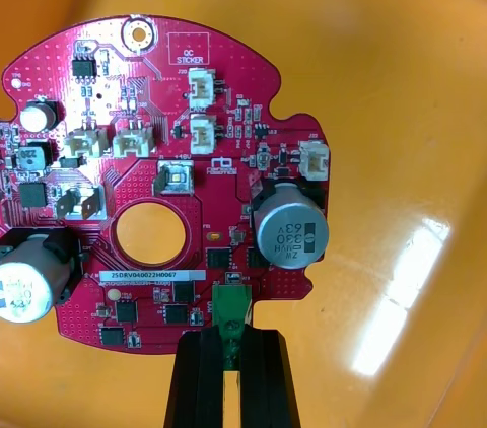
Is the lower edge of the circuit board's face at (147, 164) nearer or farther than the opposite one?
farther
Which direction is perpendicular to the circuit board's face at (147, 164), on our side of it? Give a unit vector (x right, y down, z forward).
(0.07, 0.36, -0.93)
